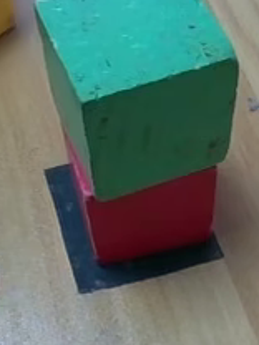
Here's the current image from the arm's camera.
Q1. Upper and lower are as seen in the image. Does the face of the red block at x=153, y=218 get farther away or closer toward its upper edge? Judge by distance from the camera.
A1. Closer.

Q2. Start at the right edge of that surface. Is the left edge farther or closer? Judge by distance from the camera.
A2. Closer.

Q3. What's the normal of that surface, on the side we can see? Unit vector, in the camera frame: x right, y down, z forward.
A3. [0.24, 0.76, -0.60]

